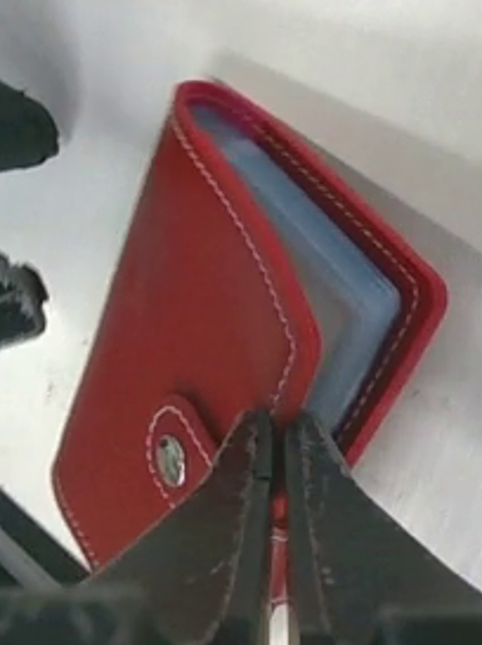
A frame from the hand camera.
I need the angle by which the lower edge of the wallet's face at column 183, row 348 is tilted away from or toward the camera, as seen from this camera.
Away from the camera by 5°.
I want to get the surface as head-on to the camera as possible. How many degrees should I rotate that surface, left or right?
Turn it right by 62°.
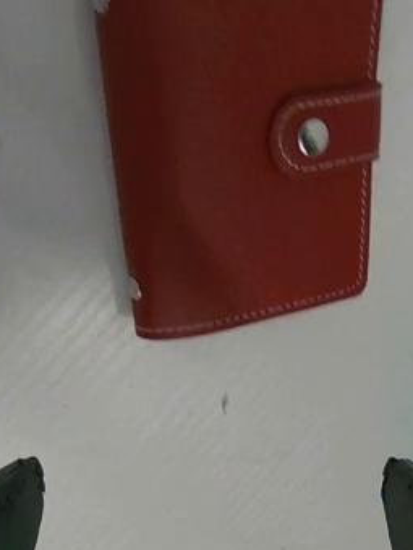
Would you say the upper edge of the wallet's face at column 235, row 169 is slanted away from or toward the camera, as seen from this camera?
Toward the camera.
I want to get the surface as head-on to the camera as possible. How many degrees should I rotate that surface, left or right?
Turn it left by 26°.
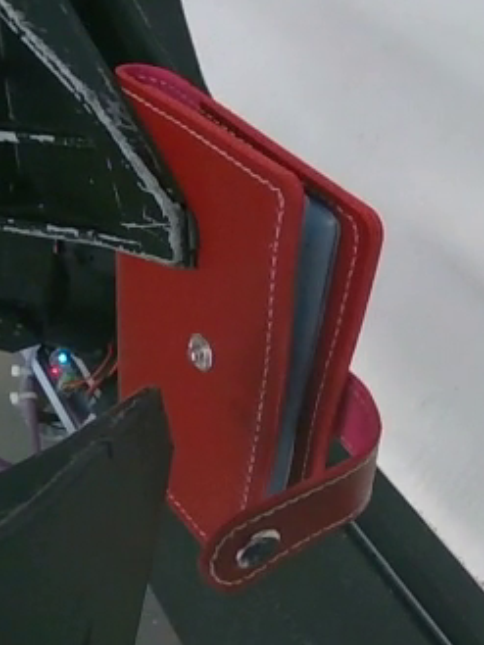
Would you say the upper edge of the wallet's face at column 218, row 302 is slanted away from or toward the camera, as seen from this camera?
Toward the camera.
